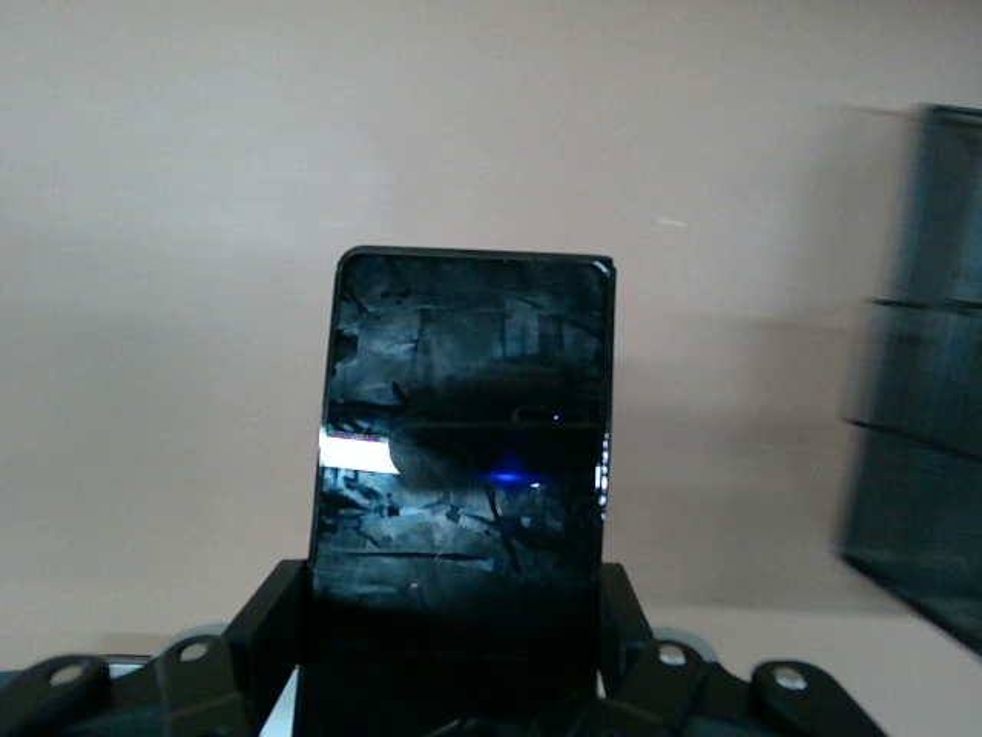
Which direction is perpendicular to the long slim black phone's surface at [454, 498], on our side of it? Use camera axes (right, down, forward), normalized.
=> (-0.04, -0.10, -0.99)
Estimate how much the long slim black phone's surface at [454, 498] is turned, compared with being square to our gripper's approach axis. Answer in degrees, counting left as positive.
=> 2
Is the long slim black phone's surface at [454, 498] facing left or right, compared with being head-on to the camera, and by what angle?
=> Left by 6°
